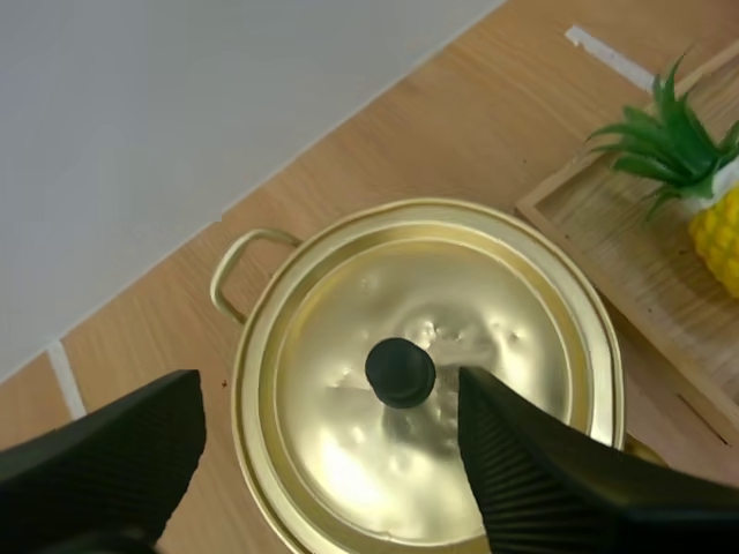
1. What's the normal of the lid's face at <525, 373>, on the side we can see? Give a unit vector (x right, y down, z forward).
x=-0.30, y=-0.31, z=-0.90
